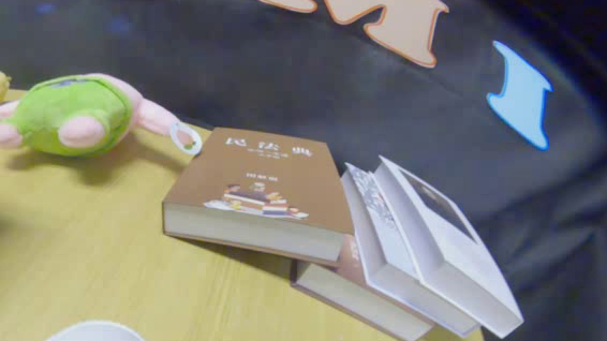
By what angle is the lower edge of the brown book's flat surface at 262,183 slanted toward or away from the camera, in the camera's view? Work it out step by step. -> Normal (right, down, forward): (0.18, -0.91, -0.38)
Result: toward by 64 degrees
